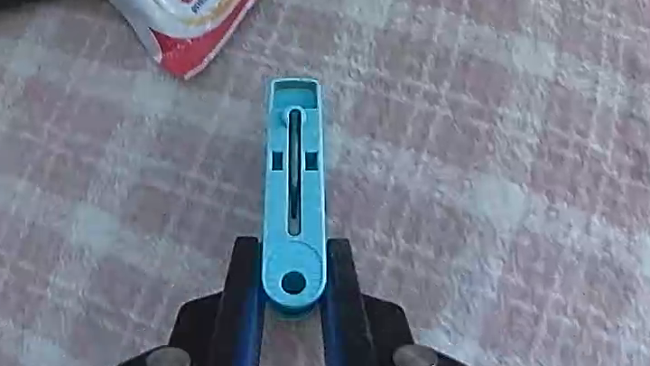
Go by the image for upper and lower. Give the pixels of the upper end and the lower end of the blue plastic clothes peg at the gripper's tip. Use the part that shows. [296, 77] and [293, 314]
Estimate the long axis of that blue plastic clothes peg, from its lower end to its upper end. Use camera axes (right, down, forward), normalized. [-0.02, -0.89, 0.45]
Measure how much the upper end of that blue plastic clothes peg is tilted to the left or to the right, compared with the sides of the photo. right by 1°
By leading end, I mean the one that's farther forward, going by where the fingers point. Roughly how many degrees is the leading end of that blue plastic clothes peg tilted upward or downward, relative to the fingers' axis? up by 41°
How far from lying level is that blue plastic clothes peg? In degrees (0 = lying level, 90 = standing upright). 16°
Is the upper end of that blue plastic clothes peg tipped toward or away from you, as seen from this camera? away
